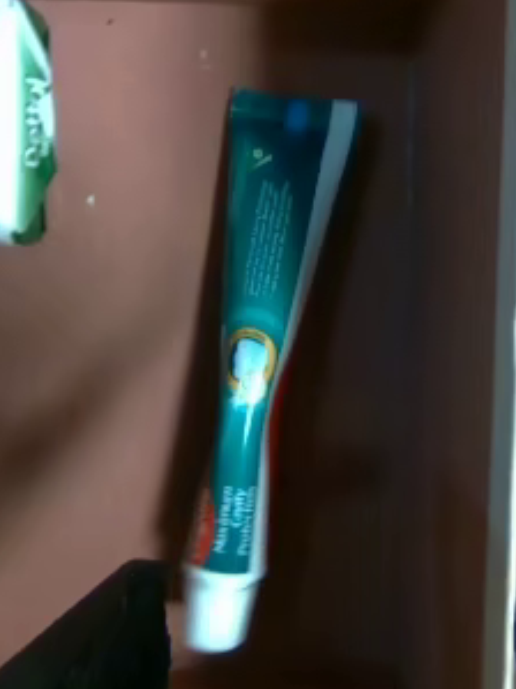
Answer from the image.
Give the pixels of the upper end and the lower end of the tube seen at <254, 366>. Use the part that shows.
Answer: <297, 92> and <211, 652>
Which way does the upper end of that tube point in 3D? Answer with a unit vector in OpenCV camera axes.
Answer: [0.15, -0.99, -0.06]
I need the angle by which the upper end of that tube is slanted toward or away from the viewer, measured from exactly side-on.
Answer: 6 deg toward the viewer
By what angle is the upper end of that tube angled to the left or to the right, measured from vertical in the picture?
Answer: 9 deg to the right
